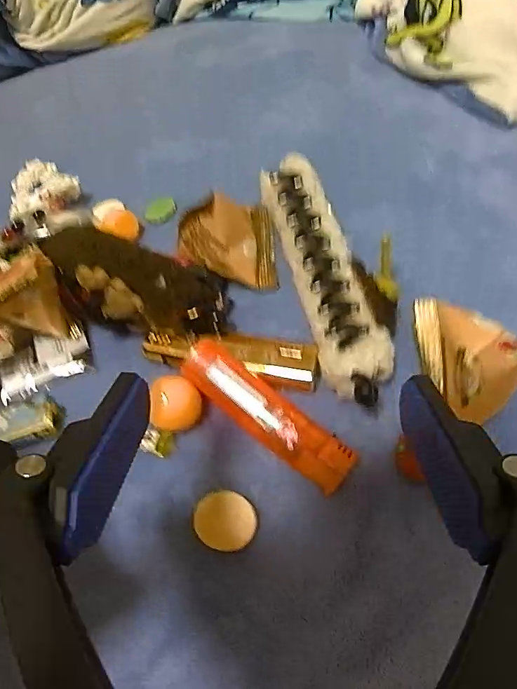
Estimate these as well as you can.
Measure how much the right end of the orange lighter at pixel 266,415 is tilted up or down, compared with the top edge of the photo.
down by 40 degrees
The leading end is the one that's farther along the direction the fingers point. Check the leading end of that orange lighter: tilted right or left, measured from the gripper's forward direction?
left
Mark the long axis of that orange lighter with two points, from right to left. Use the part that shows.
345,478 and 189,349
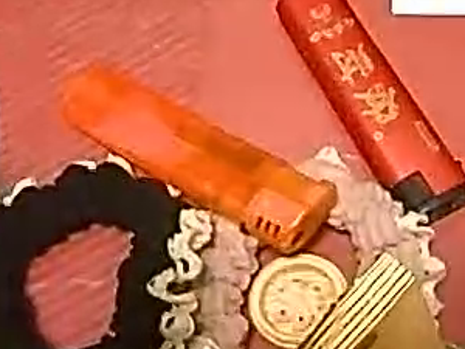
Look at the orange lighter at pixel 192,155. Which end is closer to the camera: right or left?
right
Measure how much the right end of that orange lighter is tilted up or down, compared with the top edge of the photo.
down by 32 degrees
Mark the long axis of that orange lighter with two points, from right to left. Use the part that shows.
319,230 and 68,76
